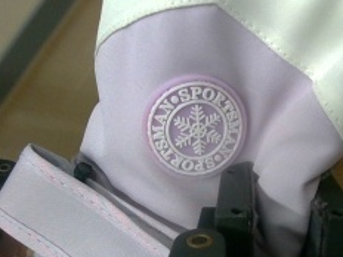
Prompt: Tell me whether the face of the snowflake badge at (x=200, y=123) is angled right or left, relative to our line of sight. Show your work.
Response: Normal (right, down, forward): (-0.34, 0.12, -0.93)
Result: left

